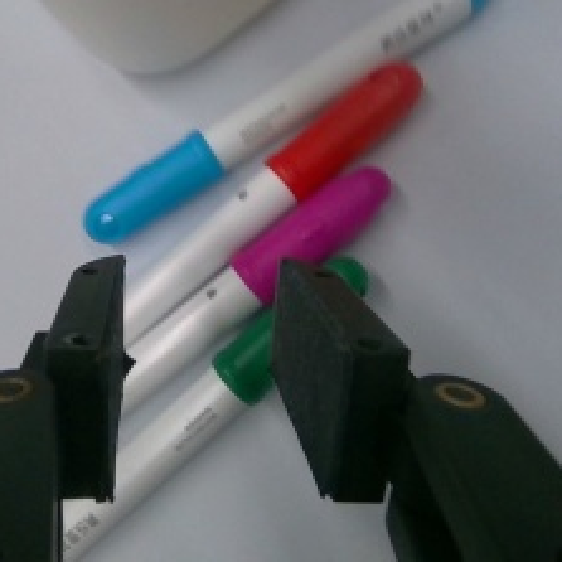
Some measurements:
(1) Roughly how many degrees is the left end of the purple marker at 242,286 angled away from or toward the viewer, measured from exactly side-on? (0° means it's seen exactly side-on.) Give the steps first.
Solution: Ends: left 112,396; right 380,170
Axis, right to left (right, down, forward): [-0.76, 0.65, 0.01]
Result: away by 4 degrees
